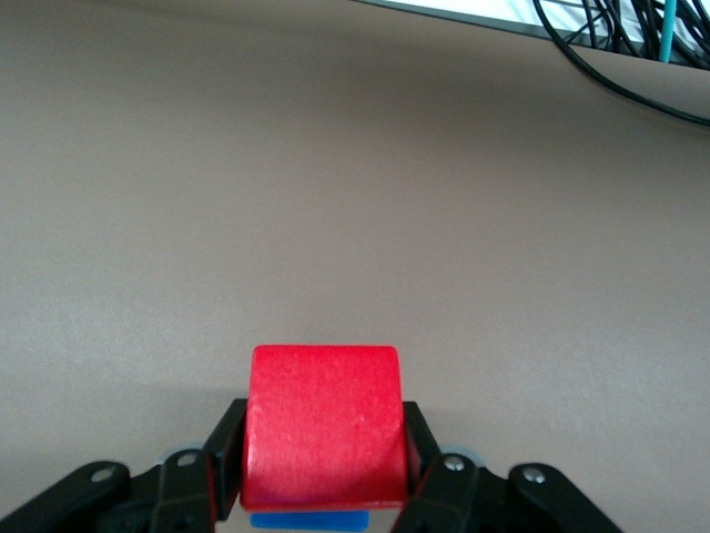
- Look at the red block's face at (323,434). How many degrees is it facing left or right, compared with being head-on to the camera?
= Right by 1 deg.
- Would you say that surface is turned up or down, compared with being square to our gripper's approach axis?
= Up.
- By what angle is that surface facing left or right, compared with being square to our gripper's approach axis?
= Right by 7 deg.
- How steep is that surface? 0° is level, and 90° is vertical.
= 9 deg.
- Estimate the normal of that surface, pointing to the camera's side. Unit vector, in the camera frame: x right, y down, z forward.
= (0.09, -0.47, -0.88)
